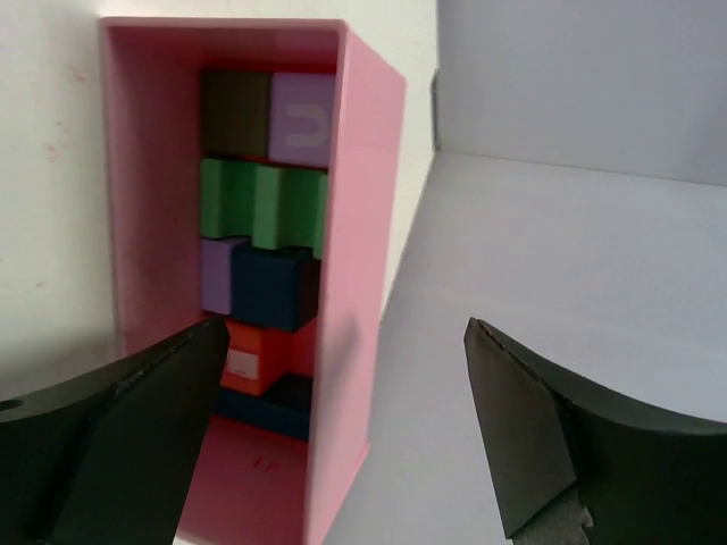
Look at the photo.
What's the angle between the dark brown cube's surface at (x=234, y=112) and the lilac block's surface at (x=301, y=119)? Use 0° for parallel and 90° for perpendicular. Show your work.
Normal (right, down, forward): [-0.35, 0.27, -0.90]
Other normal: [-0.33, 0.25, -0.91]
Result: 2 deg
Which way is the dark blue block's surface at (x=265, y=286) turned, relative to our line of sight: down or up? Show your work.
Normal (right, down, forward): [-0.35, 0.25, -0.90]
Result: down
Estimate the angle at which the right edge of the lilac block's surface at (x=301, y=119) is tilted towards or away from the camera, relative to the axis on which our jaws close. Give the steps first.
Normal (right, down, forward): [-0.33, 0.25, -0.91]
Line between the fingertips: [1.00, 0.01, 0.00]
Result: 19 deg towards the camera
